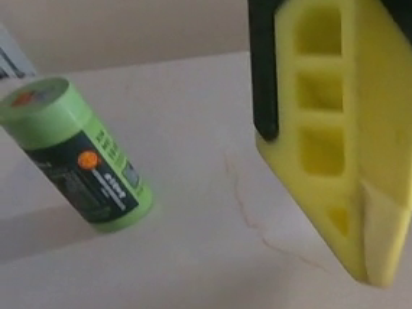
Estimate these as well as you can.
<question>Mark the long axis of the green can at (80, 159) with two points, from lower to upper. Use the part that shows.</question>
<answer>(132, 224) and (21, 87)</answer>
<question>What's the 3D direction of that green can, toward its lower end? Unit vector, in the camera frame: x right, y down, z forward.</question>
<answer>[0.41, 0.76, 0.51]</answer>
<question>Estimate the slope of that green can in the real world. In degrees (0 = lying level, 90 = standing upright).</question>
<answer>90 degrees</answer>
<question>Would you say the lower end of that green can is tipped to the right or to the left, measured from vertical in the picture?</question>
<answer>Right</answer>
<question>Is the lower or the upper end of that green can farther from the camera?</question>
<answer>Lower</answer>
